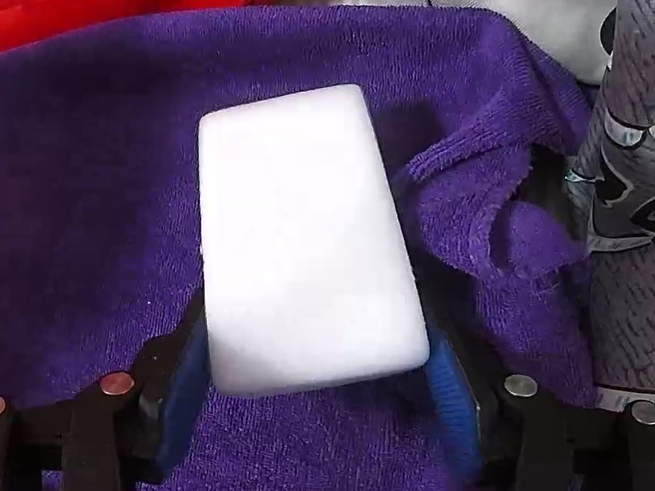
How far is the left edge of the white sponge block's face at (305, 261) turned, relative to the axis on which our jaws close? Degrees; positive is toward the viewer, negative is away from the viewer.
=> -11
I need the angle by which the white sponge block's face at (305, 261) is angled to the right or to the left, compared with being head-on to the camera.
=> 13 degrees to the left
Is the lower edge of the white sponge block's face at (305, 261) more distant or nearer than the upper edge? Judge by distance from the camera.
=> nearer
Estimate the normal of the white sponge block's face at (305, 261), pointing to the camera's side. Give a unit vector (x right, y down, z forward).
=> (-0.17, -0.34, -0.93)
